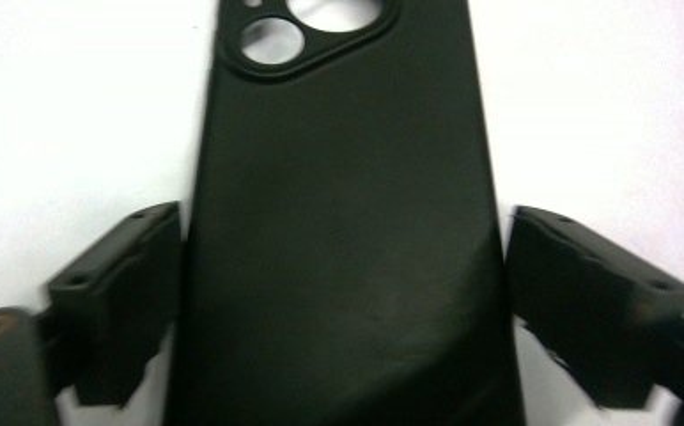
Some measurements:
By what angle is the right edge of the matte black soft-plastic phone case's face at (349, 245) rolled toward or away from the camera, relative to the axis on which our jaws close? 1 degree toward
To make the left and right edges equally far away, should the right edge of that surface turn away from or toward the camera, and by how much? turn it 5 degrees toward the camera
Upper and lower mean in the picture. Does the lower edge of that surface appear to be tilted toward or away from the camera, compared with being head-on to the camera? toward
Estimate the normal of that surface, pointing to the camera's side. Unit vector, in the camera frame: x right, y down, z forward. (0.07, -0.27, -0.96)
